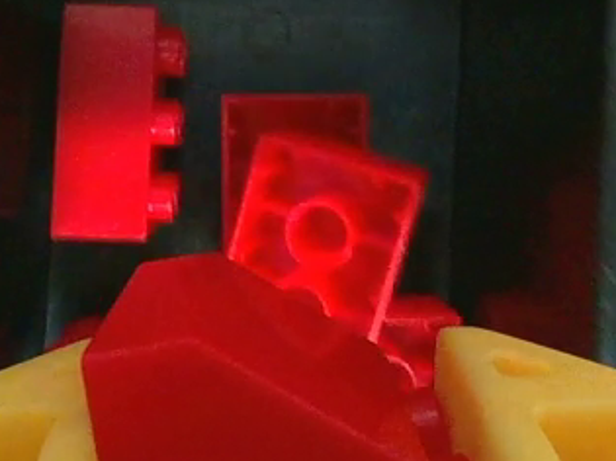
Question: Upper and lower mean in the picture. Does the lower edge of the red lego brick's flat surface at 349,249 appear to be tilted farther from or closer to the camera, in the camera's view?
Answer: Farther

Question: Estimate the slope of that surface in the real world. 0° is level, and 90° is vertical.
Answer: 14°

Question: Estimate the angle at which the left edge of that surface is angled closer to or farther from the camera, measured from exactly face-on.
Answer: Farther by 7°

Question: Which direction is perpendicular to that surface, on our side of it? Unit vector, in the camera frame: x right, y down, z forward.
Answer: x=-0.17, y=0.13, z=-0.98

